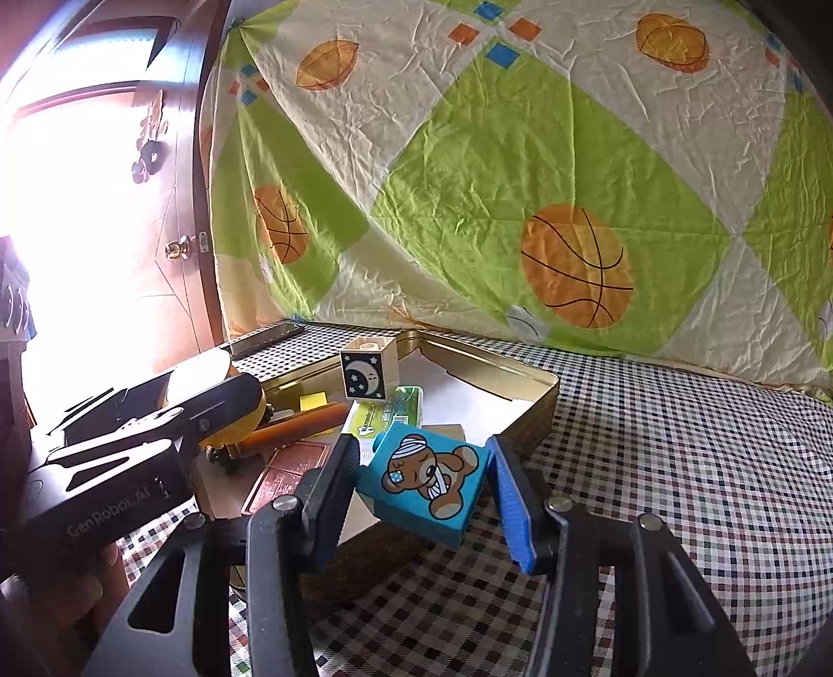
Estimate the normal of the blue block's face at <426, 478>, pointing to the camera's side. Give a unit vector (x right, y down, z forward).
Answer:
[-0.08, -0.74, -0.67]
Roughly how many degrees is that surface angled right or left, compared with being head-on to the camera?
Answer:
3 degrees left.
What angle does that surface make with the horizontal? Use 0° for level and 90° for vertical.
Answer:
21 degrees.
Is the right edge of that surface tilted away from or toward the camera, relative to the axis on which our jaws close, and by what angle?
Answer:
4 degrees toward the camera.
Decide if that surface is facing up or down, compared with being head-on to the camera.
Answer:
Up.
